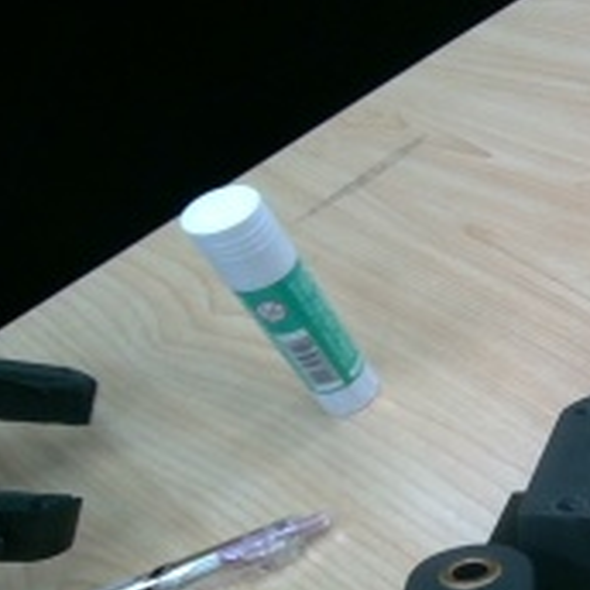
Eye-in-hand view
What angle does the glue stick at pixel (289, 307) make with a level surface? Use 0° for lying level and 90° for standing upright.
89 degrees
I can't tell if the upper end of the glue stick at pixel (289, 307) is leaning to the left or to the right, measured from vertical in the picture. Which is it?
left
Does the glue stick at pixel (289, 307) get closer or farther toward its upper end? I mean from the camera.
closer
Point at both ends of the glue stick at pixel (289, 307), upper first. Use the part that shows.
(211, 194) and (359, 408)
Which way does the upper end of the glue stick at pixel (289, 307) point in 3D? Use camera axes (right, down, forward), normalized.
[-0.42, -0.72, -0.55]
